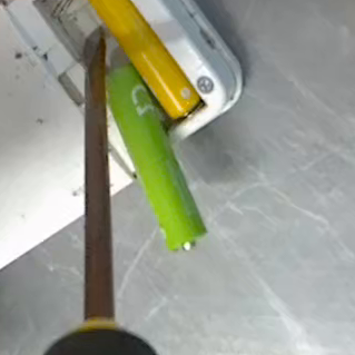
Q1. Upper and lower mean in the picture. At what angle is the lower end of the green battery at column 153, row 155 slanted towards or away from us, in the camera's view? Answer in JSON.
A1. {"direction": "towards", "degrees": 2}

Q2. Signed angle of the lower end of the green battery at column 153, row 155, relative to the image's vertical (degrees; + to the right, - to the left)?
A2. 22

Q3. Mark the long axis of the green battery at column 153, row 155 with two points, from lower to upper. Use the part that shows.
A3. column 190, row 247 and column 117, row 66

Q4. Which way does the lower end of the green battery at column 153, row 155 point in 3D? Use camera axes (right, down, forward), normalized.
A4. x=0.40, y=0.92, z=0.00

